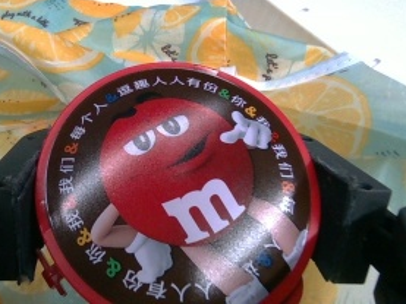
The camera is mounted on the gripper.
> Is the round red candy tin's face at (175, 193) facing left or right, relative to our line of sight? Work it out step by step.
Normal (right, down, forward): [0.23, -0.35, -0.91]
Result: right
